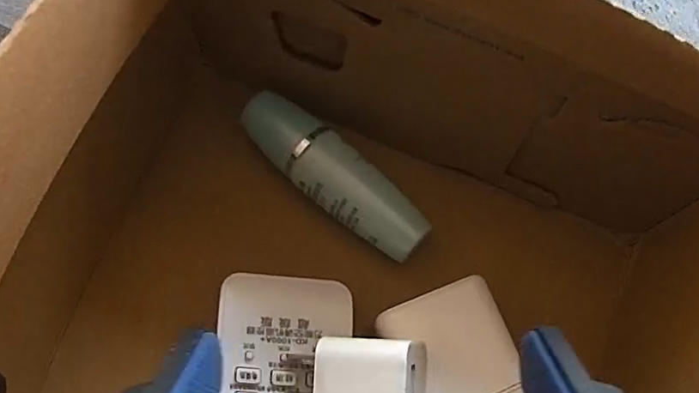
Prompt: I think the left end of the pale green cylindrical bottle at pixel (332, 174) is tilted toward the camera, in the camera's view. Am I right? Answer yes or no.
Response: No

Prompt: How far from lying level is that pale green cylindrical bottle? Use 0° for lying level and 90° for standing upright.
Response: 2 degrees

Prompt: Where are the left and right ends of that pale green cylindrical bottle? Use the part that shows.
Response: (250, 99) and (414, 250)

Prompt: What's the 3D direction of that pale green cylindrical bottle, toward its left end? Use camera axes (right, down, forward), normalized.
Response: (-0.72, -0.67, 0.18)

